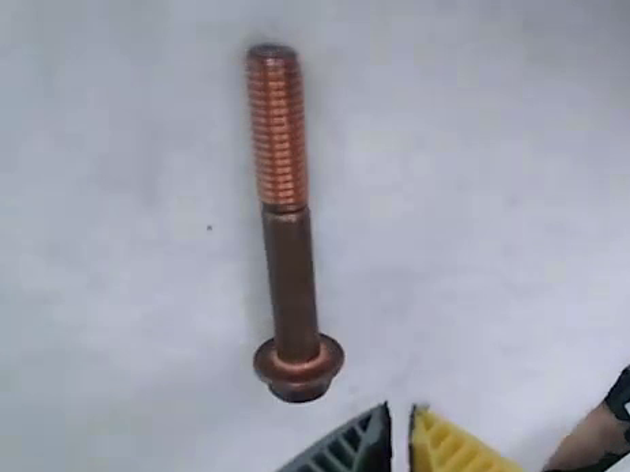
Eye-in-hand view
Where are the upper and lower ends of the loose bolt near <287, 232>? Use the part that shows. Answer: <271, 44> and <300, 402>
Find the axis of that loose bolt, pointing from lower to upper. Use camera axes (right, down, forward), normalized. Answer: [-0.03, -0.91, -0.41]
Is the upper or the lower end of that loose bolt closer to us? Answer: The upper end.
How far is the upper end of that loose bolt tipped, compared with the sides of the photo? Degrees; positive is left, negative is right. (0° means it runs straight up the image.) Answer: 5
